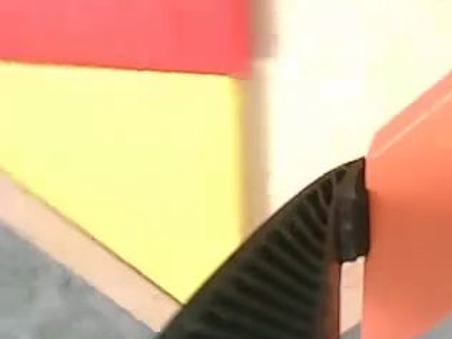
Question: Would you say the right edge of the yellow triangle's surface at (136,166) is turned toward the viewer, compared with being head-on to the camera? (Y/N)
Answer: Y

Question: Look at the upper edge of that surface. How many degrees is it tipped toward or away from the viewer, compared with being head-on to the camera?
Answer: Toward by 30°

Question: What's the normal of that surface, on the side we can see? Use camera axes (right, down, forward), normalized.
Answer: [-0.15, 0.49, -0.86]

